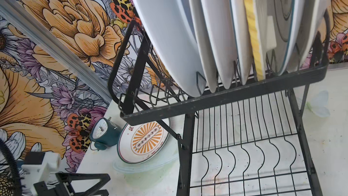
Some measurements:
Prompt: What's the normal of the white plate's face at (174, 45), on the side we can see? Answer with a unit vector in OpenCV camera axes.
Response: x=0.68, y=0.07, z=-0.73

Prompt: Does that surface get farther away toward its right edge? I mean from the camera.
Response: yes

